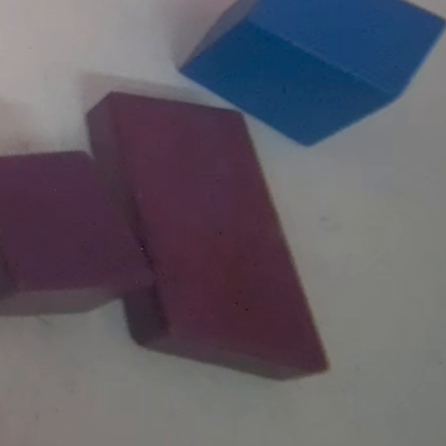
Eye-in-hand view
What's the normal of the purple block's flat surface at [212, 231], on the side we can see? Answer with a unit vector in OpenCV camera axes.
(0.50, -0.36, -0.78)

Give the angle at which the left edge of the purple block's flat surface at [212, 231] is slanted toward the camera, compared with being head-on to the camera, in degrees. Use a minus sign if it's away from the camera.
32

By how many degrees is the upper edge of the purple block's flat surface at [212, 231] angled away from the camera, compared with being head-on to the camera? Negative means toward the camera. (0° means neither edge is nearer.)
24

